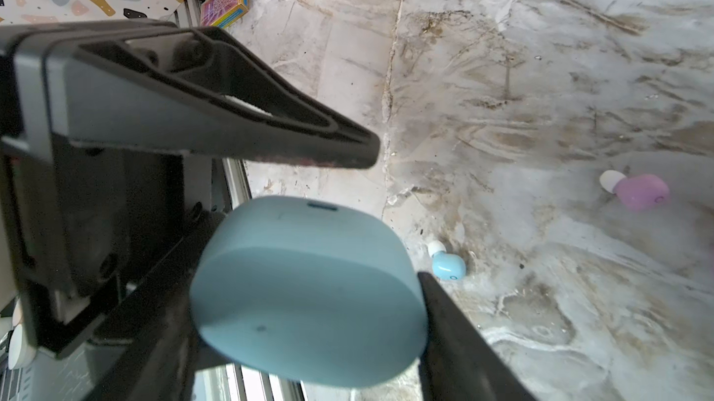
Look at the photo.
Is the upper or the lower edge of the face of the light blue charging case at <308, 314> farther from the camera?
lower

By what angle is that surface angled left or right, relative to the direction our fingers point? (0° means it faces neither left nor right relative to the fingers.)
6° left

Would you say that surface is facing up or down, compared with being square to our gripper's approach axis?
up

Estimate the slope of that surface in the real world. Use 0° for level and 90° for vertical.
50°

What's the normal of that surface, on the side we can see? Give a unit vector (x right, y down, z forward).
(0.05, 0.54, -0.84)

